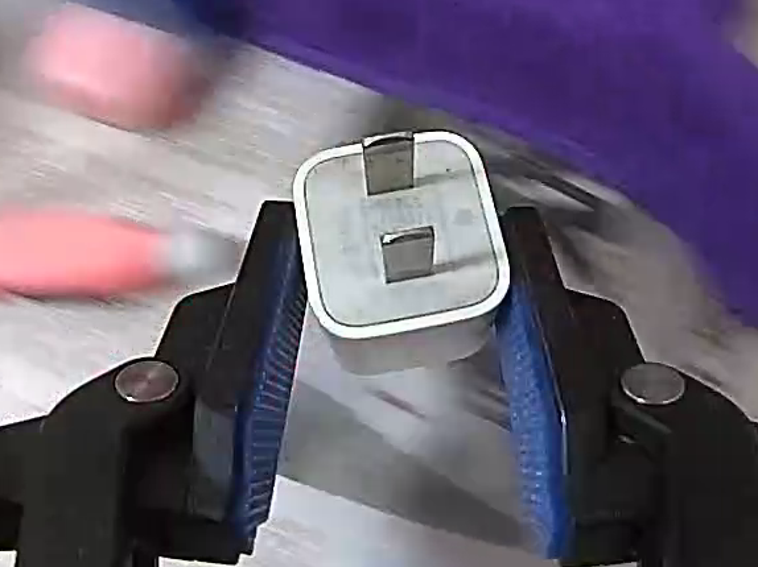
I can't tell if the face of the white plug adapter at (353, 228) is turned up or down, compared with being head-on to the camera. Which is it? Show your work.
Normal (right, down, forward): [-0.03, -0.21, -0.98]
Result: Up
